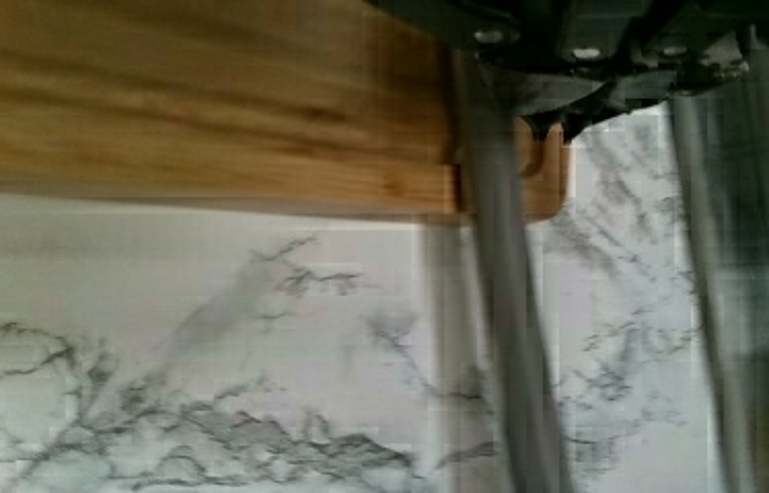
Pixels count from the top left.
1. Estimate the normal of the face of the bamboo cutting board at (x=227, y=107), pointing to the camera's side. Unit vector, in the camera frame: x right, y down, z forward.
x=0.57, y=-0.15, z=-0.81
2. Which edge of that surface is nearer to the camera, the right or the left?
the left edge
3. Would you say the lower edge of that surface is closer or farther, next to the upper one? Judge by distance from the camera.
closer
